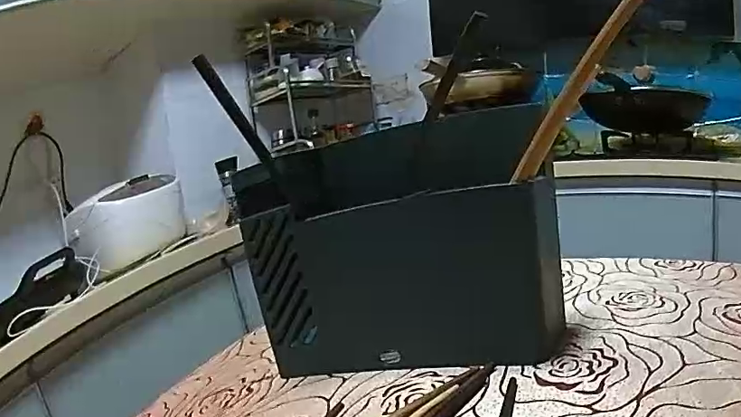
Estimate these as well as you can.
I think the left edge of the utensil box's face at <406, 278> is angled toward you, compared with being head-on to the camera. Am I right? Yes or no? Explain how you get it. Normal (right, down, forward): [-0.48, 0.17, -0.86]
Result: No.
